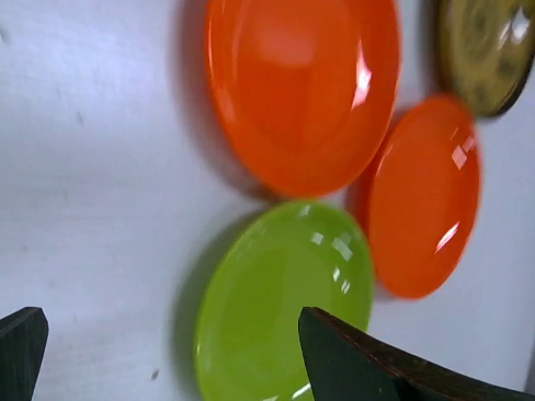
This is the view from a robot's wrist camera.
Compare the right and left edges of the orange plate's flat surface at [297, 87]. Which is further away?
right
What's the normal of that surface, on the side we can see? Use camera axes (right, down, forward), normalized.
(0.67, 0.06, -0.74)
